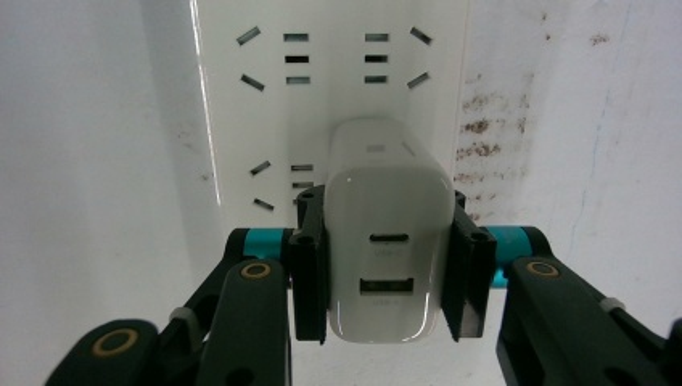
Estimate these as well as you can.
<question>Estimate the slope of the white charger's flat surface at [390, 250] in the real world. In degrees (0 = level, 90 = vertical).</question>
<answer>3 deg</answer>
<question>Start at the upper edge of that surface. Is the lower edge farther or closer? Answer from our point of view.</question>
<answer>farther</answer>
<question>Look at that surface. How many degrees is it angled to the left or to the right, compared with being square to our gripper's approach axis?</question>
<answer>right by 3 deg</answer>
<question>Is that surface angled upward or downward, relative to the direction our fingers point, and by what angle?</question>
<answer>down by 4 deg</answer>
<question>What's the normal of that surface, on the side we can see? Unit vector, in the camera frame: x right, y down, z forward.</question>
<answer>(0.05, 0.37, -0.93)</answer>
